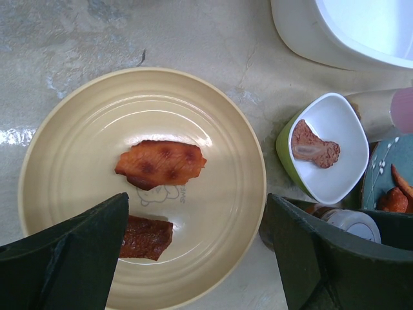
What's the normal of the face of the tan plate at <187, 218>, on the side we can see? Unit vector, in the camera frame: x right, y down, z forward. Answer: [0.39, -0.03, -0.92]
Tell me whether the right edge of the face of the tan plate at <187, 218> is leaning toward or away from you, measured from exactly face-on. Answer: Away from me
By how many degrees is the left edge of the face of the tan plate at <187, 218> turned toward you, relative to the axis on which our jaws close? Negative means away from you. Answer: 23
